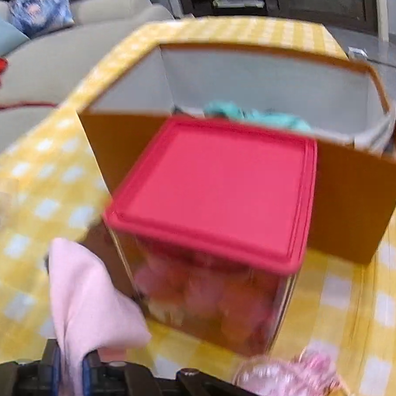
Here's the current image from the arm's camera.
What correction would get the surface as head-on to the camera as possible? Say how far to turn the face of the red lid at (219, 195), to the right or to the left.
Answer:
Turn it to the right by 3 degrees
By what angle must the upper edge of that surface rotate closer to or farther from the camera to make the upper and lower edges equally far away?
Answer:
Turn it closer to the camera by 48 degrees
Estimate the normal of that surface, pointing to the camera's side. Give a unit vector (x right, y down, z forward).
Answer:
(-0.09, -0.74, -0.67)
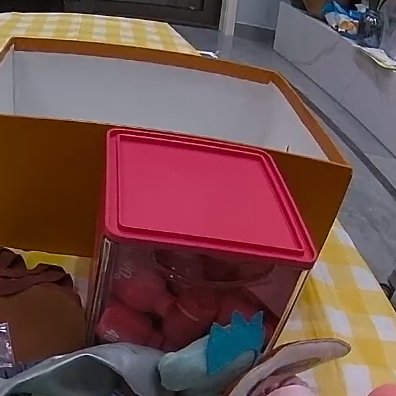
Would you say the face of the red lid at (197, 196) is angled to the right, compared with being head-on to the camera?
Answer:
Yes
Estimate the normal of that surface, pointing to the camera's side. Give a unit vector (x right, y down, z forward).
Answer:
(0.22, -0.83, -0.51)
